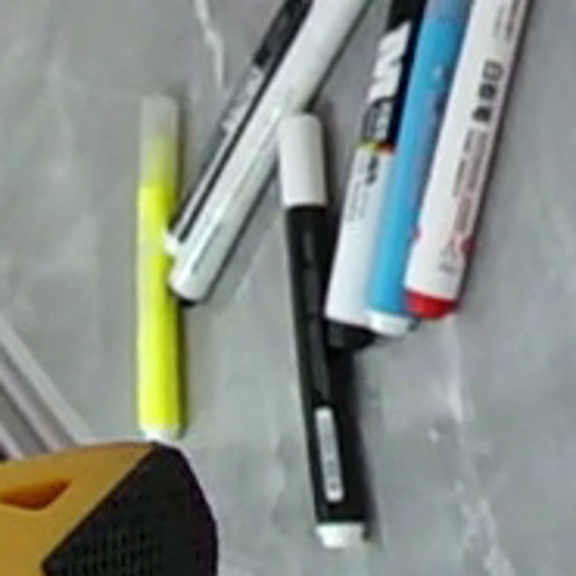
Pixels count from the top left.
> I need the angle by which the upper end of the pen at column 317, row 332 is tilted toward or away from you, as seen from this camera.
10° away
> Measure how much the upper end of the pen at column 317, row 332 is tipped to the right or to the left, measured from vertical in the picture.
7° left
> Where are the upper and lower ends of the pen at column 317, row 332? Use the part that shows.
column 295, row 113 and column 348, row 546
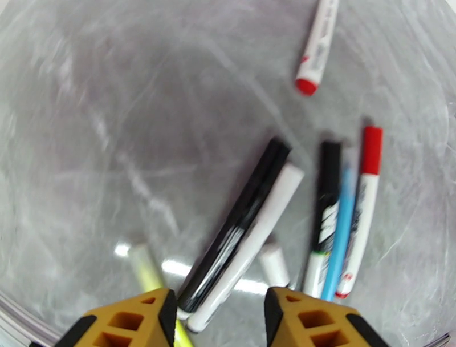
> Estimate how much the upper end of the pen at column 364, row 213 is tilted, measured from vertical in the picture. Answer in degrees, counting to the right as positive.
10
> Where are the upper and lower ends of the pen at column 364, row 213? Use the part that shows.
column 373, row 126 and column 342, row 298
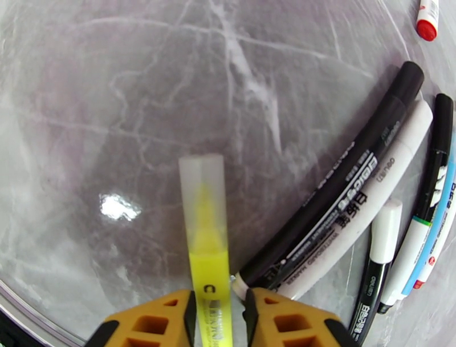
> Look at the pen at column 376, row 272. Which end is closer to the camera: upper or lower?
upper
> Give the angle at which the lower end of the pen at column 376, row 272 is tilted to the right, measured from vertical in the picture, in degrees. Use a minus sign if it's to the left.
-15
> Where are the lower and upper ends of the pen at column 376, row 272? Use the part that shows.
column 351, row 343 and column 389, row 198
